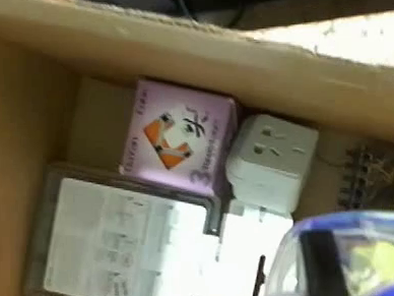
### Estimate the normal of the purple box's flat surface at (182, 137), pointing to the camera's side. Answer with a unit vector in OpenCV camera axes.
x=-0.20, y=-0.04, z=-0.98

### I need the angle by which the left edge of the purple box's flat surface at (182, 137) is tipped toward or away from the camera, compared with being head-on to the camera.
13° away

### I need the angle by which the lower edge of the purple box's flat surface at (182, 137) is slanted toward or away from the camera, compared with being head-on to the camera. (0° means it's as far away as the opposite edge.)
3° toward

